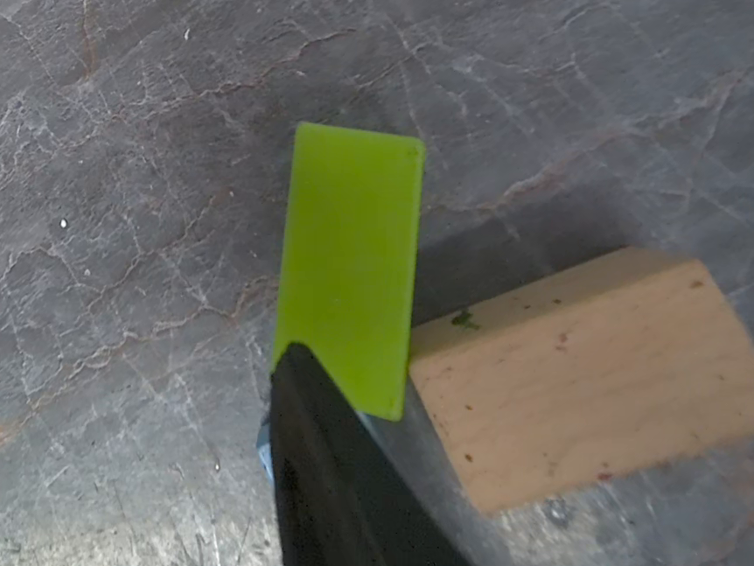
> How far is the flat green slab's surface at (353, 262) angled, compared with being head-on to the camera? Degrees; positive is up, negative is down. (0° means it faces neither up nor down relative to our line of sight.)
-5
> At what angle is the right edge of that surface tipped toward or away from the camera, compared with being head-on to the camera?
away by 1 deg
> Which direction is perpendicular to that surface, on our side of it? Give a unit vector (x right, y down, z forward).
x=0.05, y=0.11, z=-0.99
